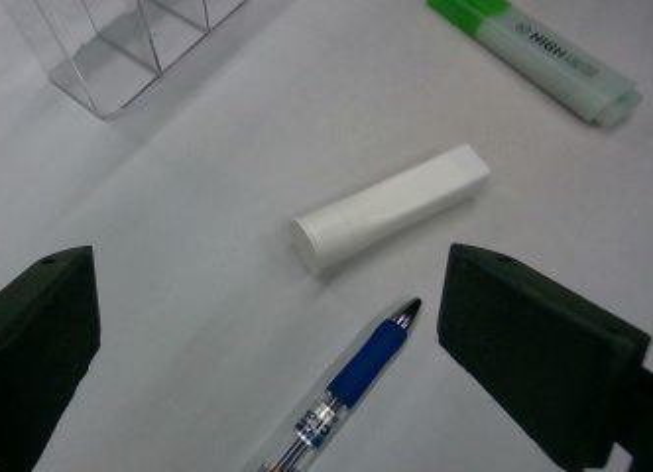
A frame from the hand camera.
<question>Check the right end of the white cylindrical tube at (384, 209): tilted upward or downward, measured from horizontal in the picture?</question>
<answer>upward</answer>
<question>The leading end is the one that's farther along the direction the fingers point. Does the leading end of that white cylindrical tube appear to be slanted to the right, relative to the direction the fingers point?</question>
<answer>yes</answer>
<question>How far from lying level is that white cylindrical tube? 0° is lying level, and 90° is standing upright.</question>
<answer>2 degrees</answer>
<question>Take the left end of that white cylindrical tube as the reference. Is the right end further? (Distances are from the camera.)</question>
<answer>yes</answer>
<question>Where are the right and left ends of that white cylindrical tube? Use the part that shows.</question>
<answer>(484, 161) and (297, 251)</answer>
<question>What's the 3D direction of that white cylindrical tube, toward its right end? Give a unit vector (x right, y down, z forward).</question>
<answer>[0.85, -0.41, 0.33]</answer>
